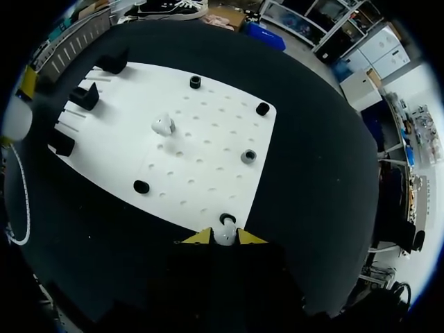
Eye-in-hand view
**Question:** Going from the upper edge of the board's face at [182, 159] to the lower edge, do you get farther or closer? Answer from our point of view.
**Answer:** Closer

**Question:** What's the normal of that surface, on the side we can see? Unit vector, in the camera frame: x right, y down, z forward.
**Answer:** (0.19, -0.18, -0.97)

